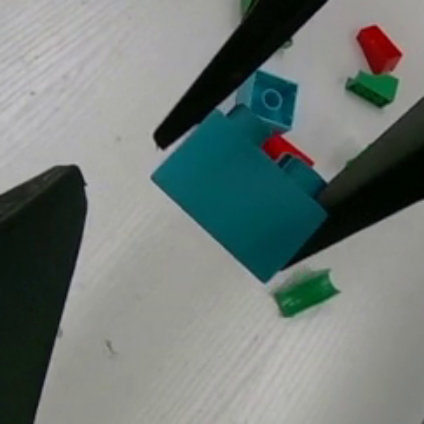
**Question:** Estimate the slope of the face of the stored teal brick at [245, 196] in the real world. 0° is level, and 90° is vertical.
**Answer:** 26°

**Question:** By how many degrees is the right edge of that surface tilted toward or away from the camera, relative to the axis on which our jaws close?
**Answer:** 9° away

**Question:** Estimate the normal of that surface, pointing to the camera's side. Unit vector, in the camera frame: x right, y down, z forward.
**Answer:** [0.05, 0.14, -0.99]

